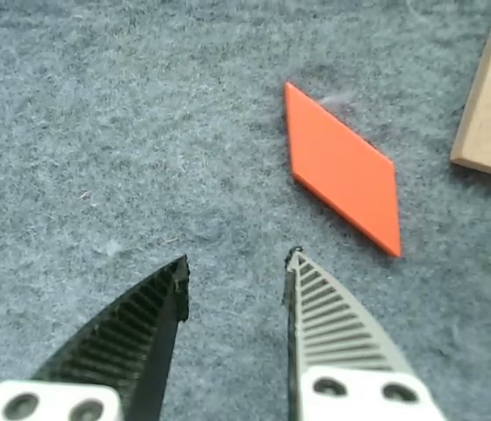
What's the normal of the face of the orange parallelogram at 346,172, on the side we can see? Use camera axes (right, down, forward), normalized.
x=-0.04, y=-0.02, z=-1.00
